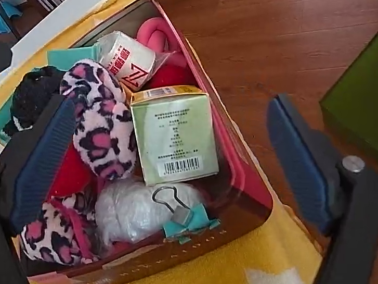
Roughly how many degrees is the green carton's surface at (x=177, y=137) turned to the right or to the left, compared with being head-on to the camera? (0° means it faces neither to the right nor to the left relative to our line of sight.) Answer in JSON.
{"direction": "right", "degrees": 7}
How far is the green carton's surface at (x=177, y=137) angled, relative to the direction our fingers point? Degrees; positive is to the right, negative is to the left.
6
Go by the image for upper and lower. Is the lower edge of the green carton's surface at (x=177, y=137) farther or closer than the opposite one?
farther
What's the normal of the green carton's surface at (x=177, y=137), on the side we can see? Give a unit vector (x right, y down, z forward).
(0.16, 0.26, -0.95)
